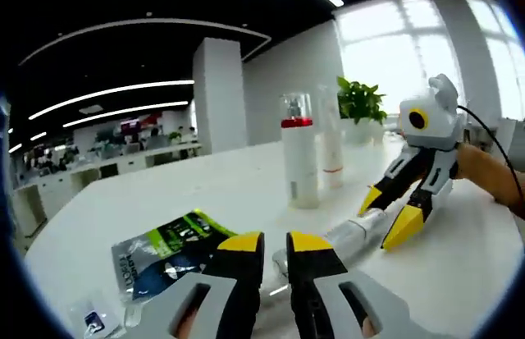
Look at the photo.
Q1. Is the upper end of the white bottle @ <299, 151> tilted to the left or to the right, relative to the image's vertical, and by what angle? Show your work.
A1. Ends: upper <292, 93>; lower <304, 209>
Result: 6° to the left.

